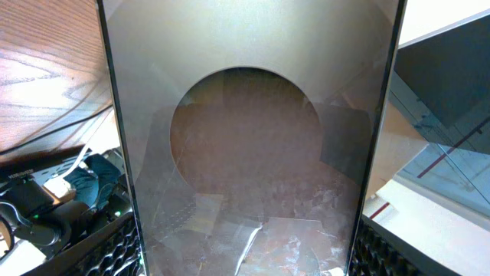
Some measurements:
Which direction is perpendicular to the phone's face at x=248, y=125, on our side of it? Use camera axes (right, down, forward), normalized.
x=-0.02, y=0.34, z=-0.94

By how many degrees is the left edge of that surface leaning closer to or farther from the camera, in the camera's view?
0°

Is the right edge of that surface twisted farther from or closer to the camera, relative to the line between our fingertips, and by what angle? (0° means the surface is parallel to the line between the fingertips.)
0°

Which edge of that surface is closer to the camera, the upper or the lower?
the upper edge

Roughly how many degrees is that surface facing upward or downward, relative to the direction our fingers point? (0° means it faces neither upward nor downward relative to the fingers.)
upward by 6°

